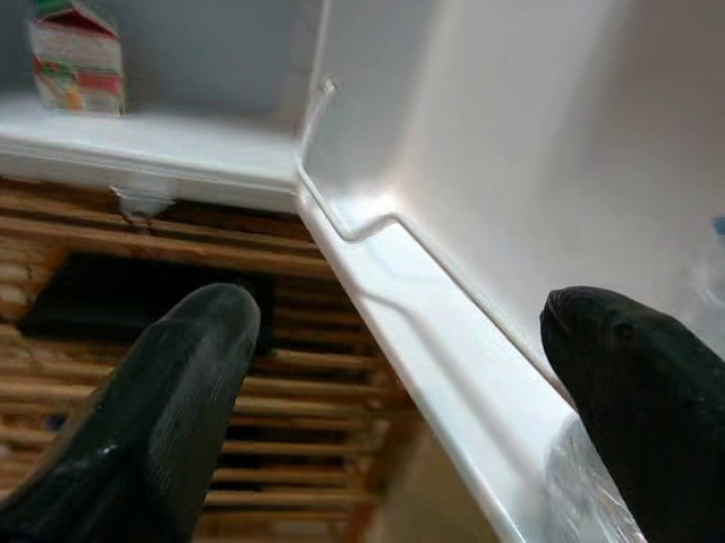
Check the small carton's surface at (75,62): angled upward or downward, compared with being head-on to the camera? Downward.
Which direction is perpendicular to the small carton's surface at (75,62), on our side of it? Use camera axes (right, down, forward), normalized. [0.34, 0.57, -0.75]
